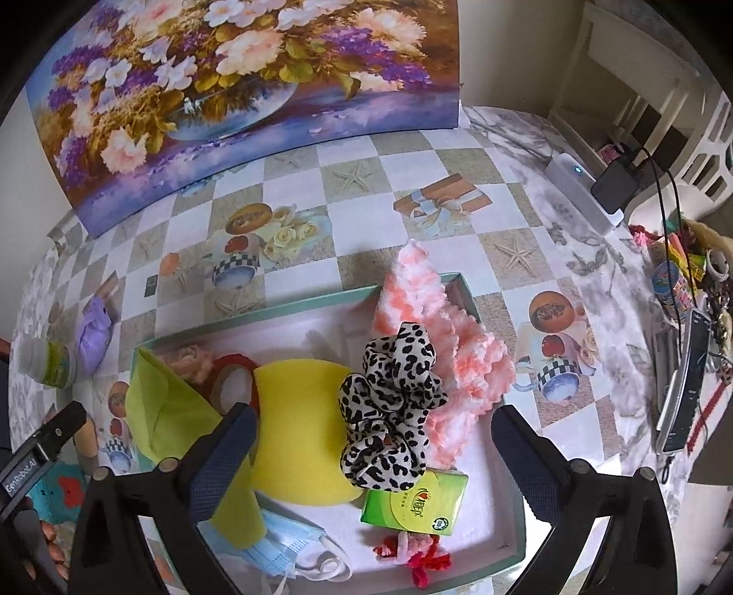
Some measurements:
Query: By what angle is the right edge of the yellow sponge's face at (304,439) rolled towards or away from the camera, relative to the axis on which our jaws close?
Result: 3 degrees towards
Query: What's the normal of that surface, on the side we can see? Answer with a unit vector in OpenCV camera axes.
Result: (-0.06, -0.40, -0.92)
